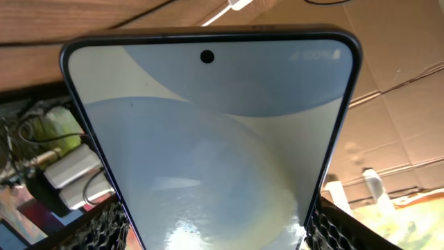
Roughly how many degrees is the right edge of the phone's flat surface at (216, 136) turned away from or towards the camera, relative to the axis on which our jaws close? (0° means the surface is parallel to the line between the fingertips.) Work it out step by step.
Normal (right, down, forward): [-0.02, 0.53, -0.85]
Line between the fingertips: [1.00, 0.01, 0.00]
Result: Towards the camera by 1°

